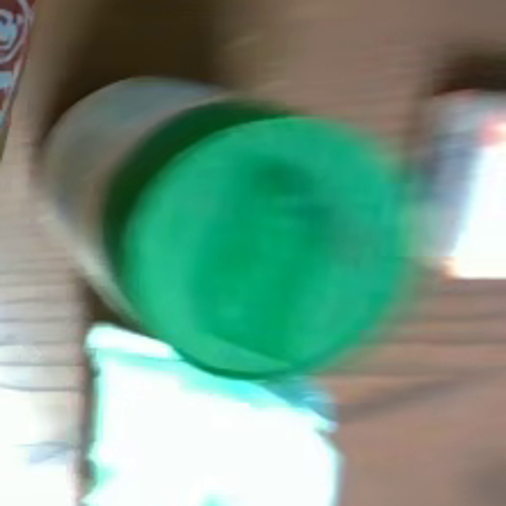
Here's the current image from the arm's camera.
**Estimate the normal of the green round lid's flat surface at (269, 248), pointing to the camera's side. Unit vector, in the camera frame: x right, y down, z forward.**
x=0.44, y=0.29, z=-0.85

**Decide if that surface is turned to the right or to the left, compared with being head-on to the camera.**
right

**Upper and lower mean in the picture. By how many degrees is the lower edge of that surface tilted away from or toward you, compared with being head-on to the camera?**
19 degrees away

